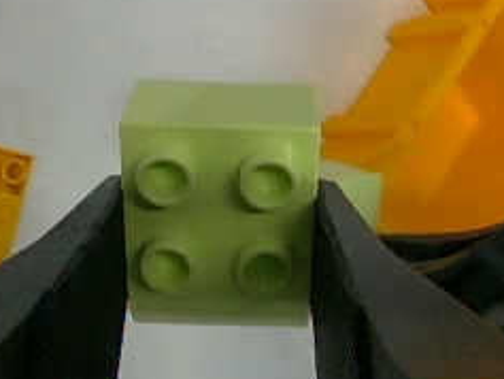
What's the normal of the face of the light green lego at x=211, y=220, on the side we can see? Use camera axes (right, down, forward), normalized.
(-0.04, 0.47, -0.88)

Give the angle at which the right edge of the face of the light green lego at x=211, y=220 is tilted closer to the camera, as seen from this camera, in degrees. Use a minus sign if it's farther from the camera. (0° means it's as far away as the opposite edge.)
5

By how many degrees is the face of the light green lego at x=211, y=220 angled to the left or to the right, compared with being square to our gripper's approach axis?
2° left.

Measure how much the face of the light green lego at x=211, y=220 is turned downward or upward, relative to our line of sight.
30° down.

